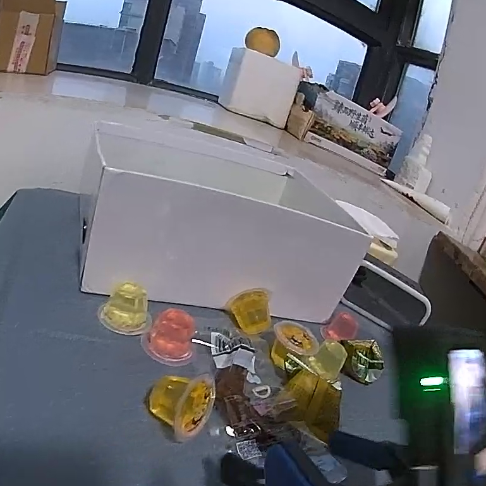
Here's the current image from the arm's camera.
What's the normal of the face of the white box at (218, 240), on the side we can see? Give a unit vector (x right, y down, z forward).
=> x=0.33, y=0.50, z=-0.80
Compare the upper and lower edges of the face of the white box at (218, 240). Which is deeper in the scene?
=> The lower edge
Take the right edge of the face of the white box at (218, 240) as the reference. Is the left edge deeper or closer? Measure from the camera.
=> Closer
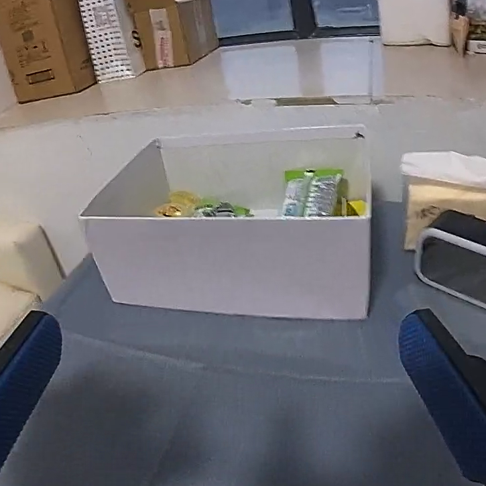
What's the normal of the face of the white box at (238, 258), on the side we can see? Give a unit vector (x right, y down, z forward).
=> x=-0.23, y=0.61, z=-0.76
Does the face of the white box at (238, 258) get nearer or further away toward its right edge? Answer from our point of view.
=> Nearer
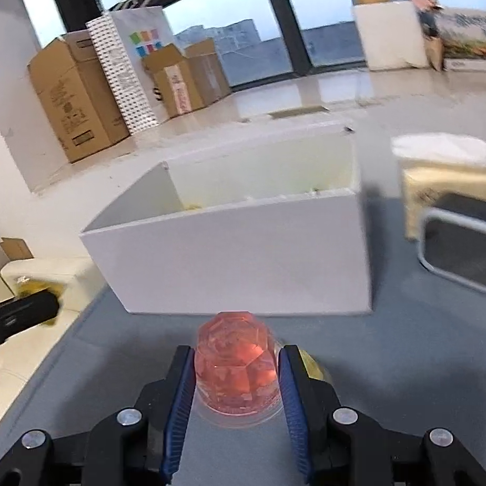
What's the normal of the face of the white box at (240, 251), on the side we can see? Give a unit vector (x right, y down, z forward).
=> x=-0.27, y=0.59, z=-0.76
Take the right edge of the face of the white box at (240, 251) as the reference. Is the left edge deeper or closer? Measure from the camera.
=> Deeper
